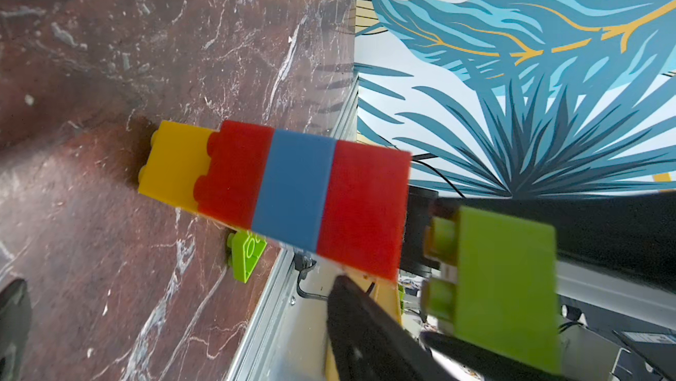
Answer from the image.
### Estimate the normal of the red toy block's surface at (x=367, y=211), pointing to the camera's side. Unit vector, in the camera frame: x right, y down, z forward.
x=-0.03, y=-0.20, z=-0.98

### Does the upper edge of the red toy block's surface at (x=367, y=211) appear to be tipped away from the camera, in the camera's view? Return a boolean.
true

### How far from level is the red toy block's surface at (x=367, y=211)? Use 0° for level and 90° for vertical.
86°

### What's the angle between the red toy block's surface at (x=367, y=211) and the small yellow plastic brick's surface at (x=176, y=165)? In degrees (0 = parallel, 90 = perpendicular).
17°

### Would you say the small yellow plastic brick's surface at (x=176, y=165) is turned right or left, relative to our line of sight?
left

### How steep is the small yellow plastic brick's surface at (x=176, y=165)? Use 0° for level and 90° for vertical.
78°

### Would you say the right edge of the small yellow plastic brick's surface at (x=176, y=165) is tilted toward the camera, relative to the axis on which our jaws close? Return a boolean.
true

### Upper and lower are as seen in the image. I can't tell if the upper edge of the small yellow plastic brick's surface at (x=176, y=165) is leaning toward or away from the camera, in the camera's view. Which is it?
away

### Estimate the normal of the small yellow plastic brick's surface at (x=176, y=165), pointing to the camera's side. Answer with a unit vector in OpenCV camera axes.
x=-0.31, y=-0.17, z=-0.94

